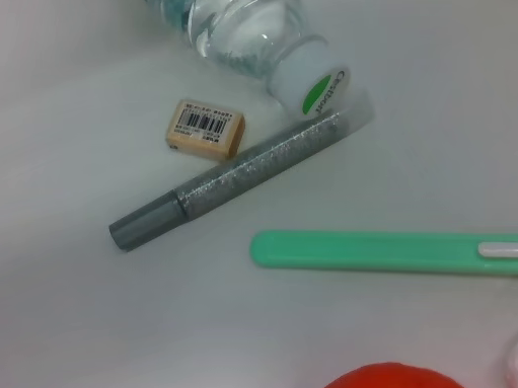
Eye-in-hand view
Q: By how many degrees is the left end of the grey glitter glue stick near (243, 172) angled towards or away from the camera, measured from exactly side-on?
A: 5° towards the camera
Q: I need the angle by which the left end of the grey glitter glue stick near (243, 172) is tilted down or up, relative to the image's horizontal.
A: 28° down
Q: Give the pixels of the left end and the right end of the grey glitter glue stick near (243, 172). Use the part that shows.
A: (114, 240) and (371, 105)
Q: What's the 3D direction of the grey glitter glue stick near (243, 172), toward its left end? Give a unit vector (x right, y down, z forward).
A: [-0.88, 0.47, -0.09]
